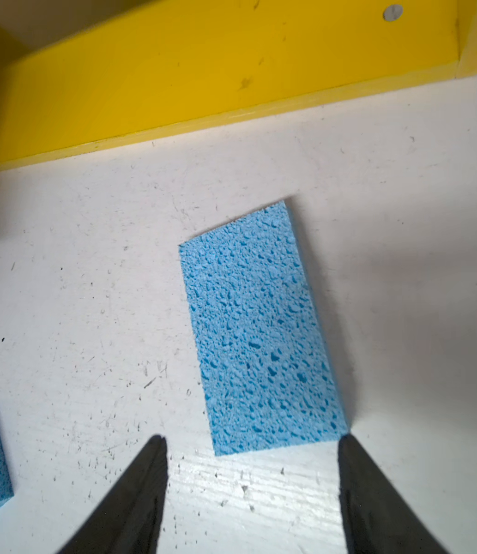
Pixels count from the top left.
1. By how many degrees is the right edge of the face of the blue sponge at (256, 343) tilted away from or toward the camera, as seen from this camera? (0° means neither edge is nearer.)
22 degrees toward
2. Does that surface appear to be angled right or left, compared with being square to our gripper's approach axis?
left
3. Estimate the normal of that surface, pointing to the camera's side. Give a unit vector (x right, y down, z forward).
[-0.43, -0.14, -0.89]
